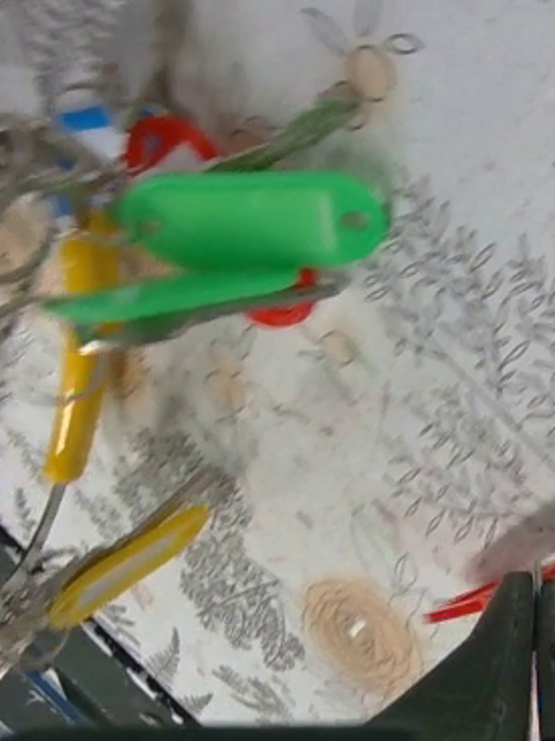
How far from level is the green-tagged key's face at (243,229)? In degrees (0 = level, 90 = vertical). 37 degrees.
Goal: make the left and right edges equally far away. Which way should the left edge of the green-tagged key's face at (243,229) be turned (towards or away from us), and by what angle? Turn it 7 degrees towards us.
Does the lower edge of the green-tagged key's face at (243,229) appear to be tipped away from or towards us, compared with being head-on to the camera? Away from us.
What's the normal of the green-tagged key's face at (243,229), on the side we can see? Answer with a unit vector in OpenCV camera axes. (-0.07, 0.62, -0.78)
